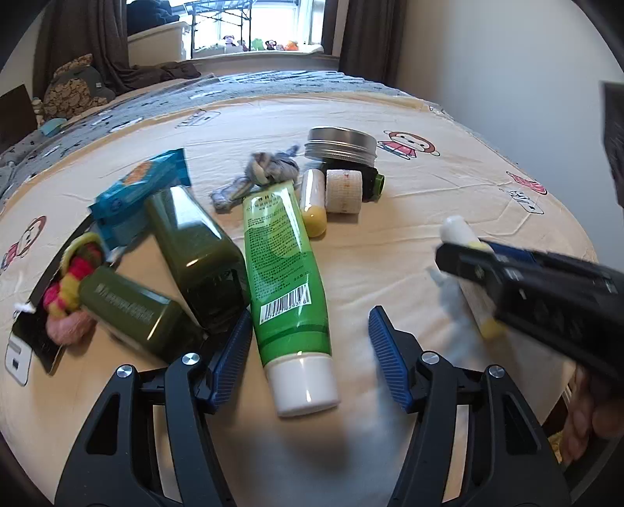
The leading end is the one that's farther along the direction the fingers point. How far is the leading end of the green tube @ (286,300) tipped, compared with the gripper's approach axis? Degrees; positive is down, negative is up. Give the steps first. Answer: Ends: upper (268,185); lower (308,413)
Axis, lower to upper (right, down, forward): (-0.21, -0.71, 0.67)
Fingers: (-0.01, -0.27, 0.96)
Result: -30
